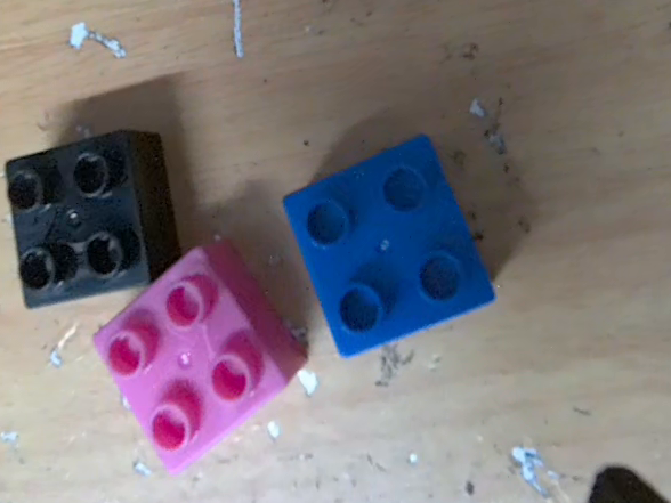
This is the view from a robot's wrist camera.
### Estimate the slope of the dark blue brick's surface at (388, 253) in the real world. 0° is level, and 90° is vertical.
2 deg.

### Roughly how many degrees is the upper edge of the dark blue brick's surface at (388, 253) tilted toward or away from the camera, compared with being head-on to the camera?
Toward the camera by 4 deg.

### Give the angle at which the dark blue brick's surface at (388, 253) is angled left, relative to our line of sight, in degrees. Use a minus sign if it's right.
3

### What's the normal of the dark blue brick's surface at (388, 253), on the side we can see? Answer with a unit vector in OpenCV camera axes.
x=-0.13, y=0.07, z=-0.99

